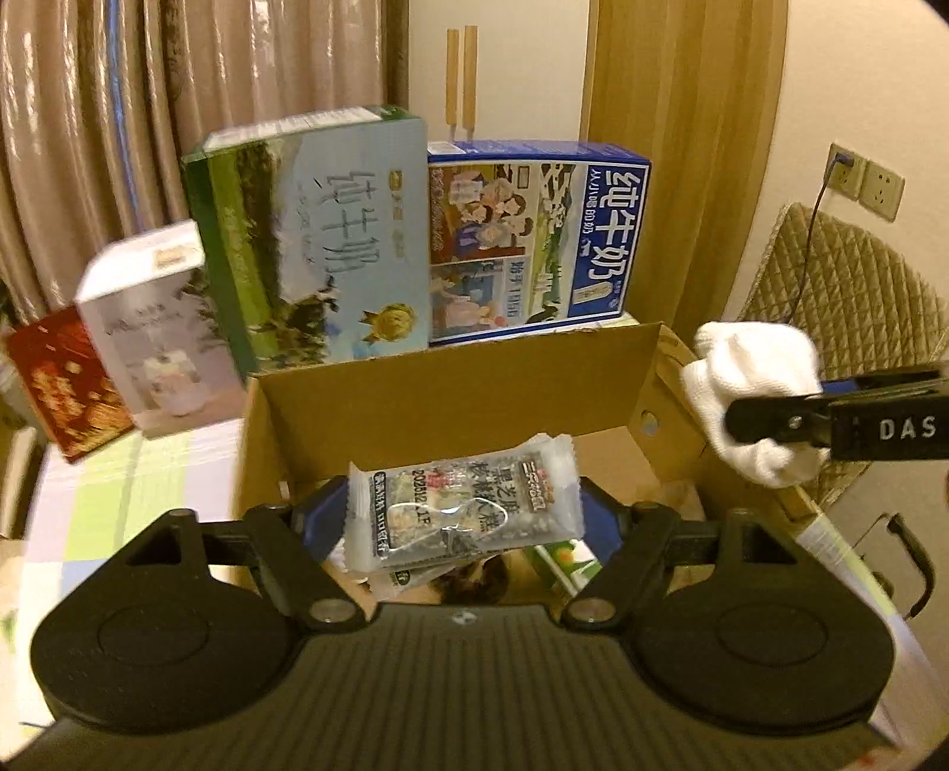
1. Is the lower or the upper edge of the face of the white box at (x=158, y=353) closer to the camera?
the upper edge
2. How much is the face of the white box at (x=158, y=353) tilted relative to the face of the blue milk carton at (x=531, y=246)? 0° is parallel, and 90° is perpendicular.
7 deg
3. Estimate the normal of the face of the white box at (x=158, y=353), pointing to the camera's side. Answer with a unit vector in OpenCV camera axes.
[0.42, 0.63, -0.65]
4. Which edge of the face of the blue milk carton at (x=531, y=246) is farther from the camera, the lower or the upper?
the lower edge
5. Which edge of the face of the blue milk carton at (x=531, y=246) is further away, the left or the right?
the right edge
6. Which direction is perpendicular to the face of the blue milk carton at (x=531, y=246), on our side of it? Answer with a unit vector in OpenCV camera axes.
[0.31, 0.63, -0.71]
